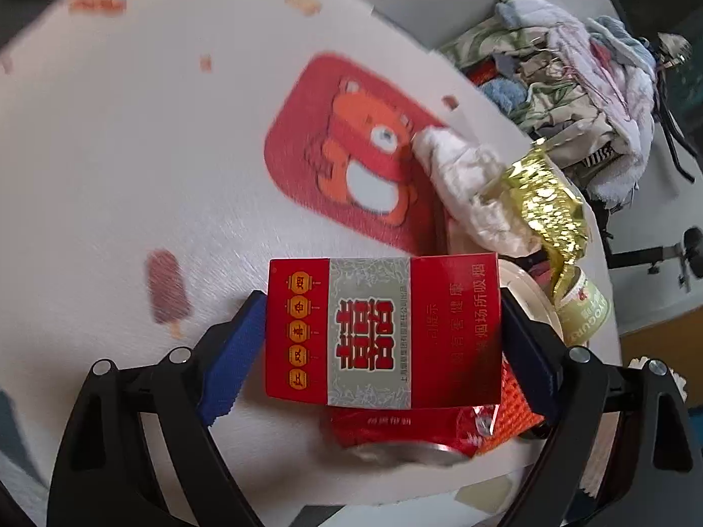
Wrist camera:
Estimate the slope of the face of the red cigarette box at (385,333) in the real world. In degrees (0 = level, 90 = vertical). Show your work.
Normal (right, down, forward): [-0.19, -0.19, -0.96]
Up: [0.50, -0.26, -0.83]
Result: 42 degrees
